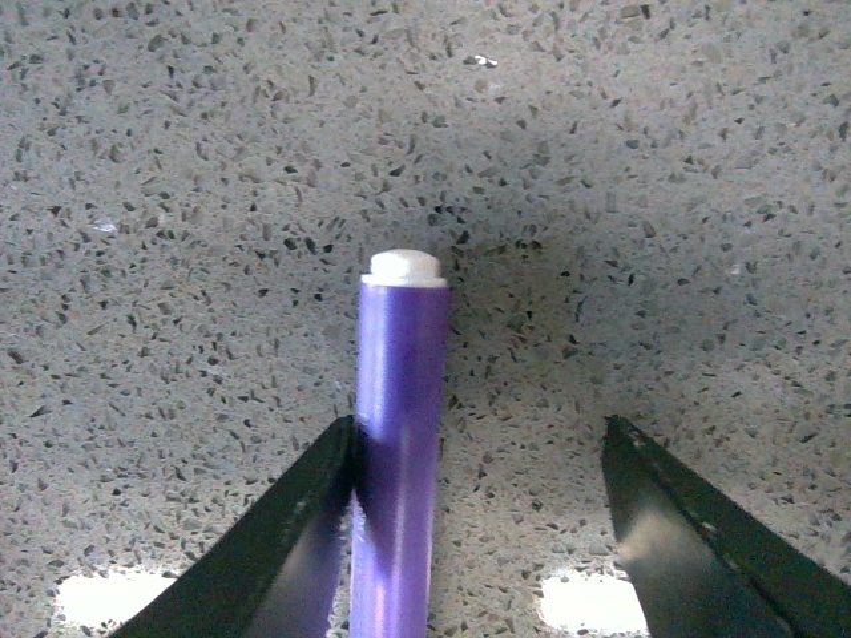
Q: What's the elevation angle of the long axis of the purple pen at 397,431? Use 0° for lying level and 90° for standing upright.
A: 2 deg
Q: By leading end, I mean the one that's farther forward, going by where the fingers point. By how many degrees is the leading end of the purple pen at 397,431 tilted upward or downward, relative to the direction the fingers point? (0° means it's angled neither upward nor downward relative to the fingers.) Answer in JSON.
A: {"direction": "up", "degrees": 69}
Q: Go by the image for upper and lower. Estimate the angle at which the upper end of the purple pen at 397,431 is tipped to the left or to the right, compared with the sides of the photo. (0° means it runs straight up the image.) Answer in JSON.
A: {"direction": "right", "degrees": 1}
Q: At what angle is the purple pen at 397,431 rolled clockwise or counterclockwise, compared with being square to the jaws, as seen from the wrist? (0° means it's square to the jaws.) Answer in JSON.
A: {"direction": "none", "degrees": 0}
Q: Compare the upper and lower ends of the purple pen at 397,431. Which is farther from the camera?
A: lower
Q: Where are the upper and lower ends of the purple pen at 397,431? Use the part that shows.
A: 400,249 and 393,637
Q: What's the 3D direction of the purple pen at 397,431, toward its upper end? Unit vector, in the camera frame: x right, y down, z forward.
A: [0.02, -0.99, -0.14]
